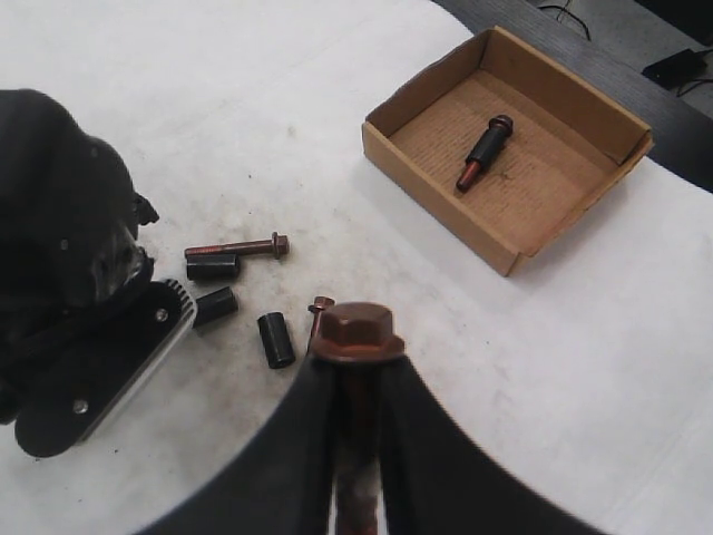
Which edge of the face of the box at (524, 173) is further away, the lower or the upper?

the upper edge

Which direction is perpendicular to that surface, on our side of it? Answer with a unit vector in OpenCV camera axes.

x=0.00, y=-0.41, z=-0.91

